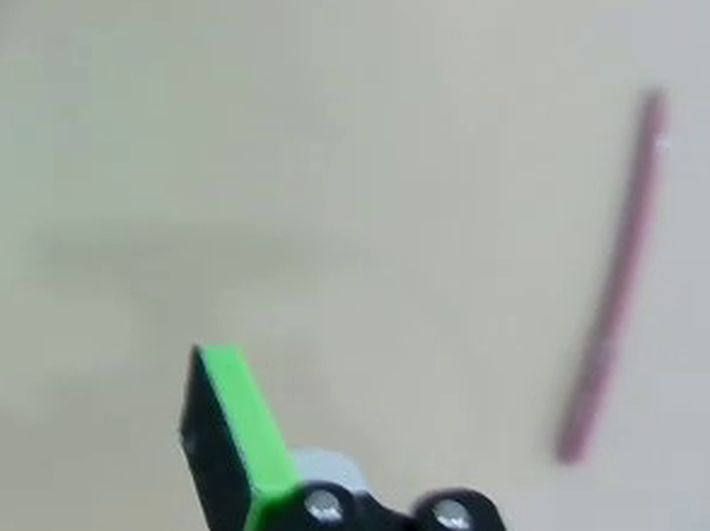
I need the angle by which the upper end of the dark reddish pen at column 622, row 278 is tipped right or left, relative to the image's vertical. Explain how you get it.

Ends: upper column 658, row 90; lower column 565, row 462
Result: 14 degrees right

